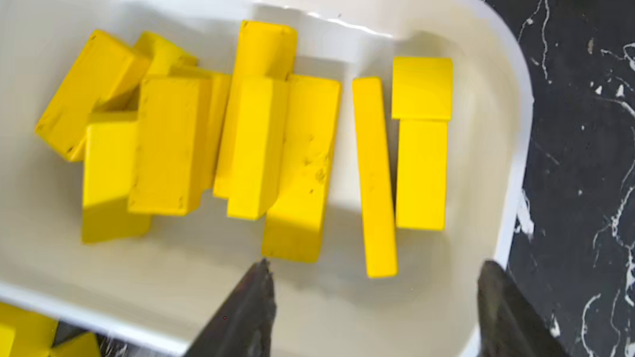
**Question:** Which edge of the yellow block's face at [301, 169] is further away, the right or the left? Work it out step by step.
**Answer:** Normal (right, down, forward): x=-0.14, y=0.14, z=-0.98
Result: the left edge

